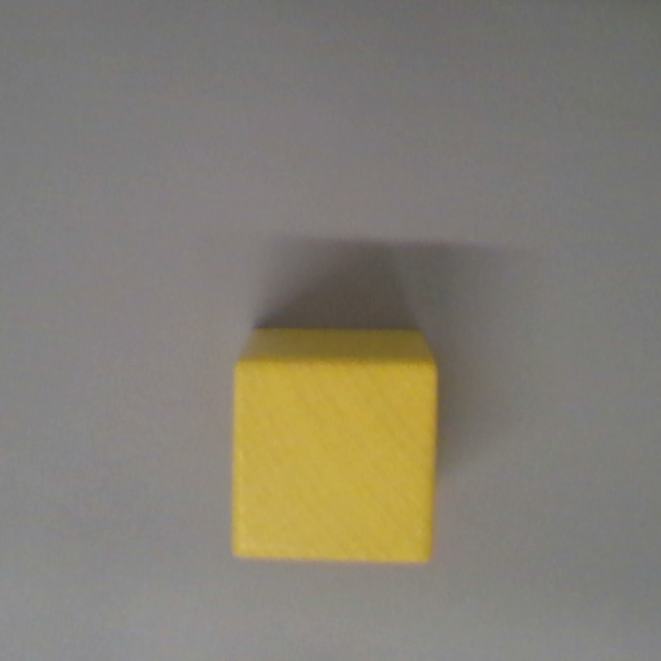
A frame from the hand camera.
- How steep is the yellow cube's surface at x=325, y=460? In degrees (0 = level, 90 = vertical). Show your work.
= Normal (right, down, forward): x=0.01, y=0.08, z=-1.00
Up: x=0.00, y=0.16, z=-0.99
Result: 4°
